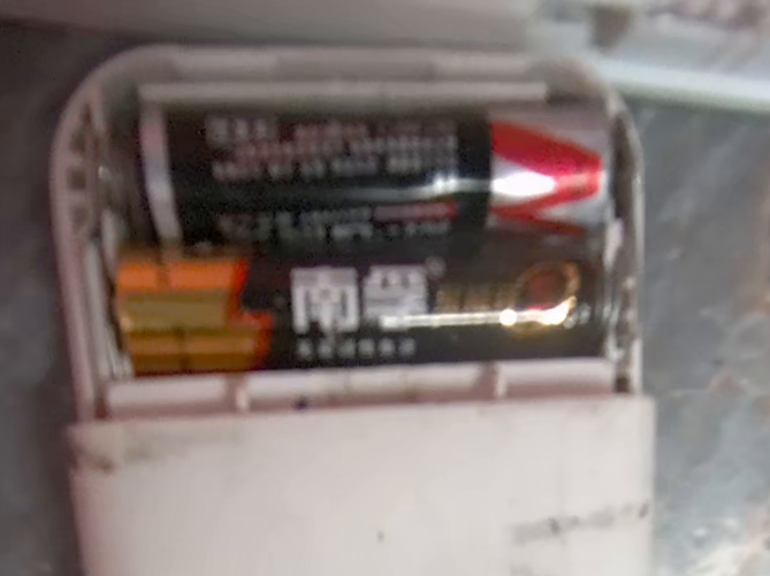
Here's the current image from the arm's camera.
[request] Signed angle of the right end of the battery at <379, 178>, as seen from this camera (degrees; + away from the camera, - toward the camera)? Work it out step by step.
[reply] Ends: right <613, 174>; left <142, 183>
Axis, left to right (right, down, forward): (0.99, -0.03, 0.10)
Result: 6
